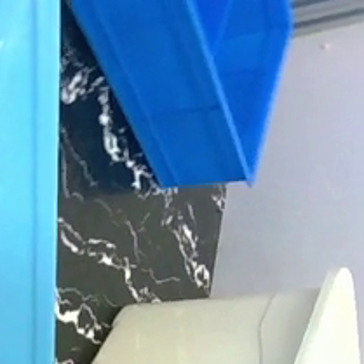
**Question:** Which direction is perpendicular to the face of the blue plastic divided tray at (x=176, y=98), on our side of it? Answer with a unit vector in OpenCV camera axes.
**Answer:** x=-0.25, y=0.76, z=-0.60

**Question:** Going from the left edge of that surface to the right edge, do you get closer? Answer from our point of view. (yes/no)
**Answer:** yes

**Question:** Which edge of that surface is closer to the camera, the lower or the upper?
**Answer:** upper

